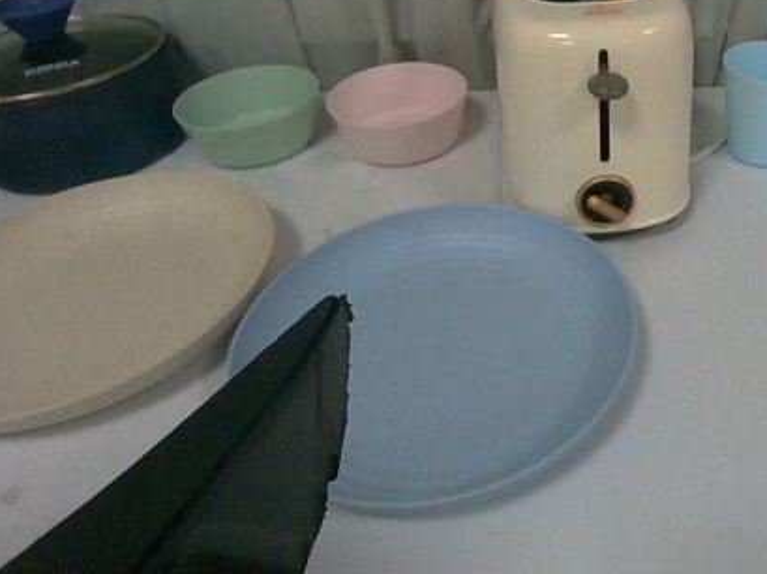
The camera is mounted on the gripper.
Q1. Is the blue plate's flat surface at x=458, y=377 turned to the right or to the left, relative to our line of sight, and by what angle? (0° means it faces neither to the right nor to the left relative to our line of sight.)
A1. 10 deg left

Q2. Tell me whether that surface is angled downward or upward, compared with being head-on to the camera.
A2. up

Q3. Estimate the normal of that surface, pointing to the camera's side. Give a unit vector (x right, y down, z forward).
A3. [-0.18, -0.74, -0.64]

